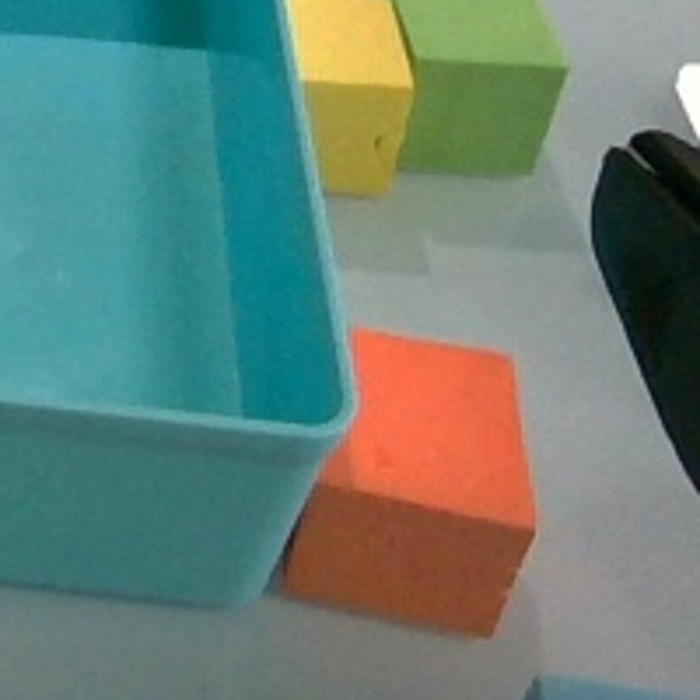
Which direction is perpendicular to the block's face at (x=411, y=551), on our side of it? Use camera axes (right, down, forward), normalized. x=0.01, y=0.77, z=-0.64
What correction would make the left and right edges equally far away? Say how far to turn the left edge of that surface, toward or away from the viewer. Turn it away from the viewer by 2 degrees.
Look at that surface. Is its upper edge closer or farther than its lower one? Closer.
